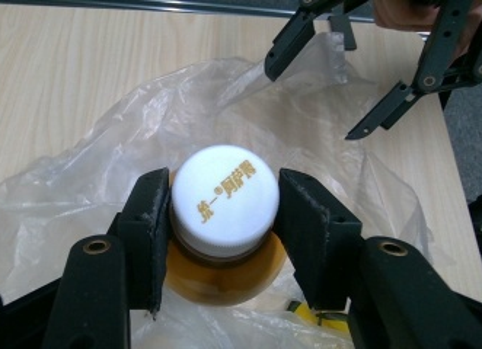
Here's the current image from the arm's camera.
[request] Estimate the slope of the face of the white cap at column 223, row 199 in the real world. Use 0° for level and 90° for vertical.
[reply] 2 deg
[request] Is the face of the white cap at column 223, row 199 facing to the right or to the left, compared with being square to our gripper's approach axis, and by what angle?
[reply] Right by 1 deg
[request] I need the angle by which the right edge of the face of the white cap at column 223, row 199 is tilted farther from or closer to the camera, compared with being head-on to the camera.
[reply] Farther by 6 deg
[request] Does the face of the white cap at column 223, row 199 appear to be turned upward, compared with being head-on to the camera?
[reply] Yes
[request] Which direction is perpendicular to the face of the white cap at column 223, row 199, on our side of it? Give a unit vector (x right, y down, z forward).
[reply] [0.14, -0.34, -0.93]
